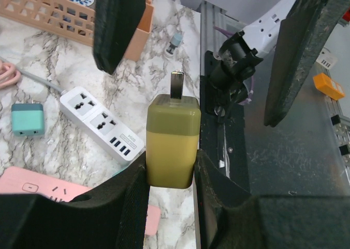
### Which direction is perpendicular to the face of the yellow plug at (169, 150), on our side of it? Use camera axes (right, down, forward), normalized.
(-0.06, 0.33, -0.94)

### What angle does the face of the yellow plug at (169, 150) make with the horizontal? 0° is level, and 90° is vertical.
52°

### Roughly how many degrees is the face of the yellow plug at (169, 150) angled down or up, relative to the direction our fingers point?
Up by 30°

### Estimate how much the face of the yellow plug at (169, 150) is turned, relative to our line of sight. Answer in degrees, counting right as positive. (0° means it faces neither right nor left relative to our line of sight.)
-5

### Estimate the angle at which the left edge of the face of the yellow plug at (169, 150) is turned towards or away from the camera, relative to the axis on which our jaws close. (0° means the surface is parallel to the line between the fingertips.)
Away by 2°

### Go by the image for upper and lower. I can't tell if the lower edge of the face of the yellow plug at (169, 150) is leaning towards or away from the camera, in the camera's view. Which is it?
Away

